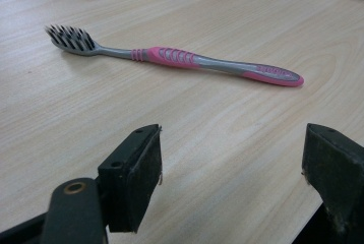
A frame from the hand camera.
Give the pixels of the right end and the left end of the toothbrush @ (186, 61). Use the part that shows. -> (304, 78) and (46, 40)
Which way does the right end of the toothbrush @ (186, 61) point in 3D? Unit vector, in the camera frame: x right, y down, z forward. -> [0.98, 0.14, -0.12]
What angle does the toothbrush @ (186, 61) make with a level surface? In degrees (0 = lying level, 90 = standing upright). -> 2°
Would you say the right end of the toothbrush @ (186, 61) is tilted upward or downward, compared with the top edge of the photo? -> downward
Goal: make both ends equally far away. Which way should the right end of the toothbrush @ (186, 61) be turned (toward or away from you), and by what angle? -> turn it away from me by 10°
